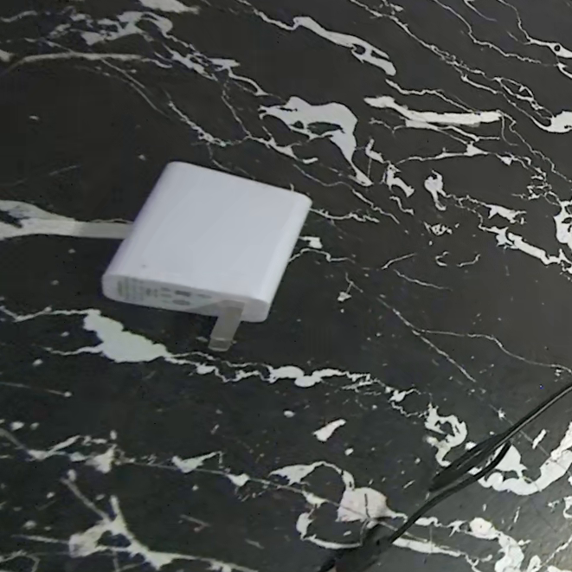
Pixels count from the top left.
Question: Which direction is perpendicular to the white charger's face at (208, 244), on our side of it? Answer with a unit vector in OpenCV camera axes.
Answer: (0.06, -0.35, -0.93)

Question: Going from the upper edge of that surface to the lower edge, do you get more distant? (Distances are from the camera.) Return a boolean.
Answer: false

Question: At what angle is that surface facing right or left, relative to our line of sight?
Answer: 0°

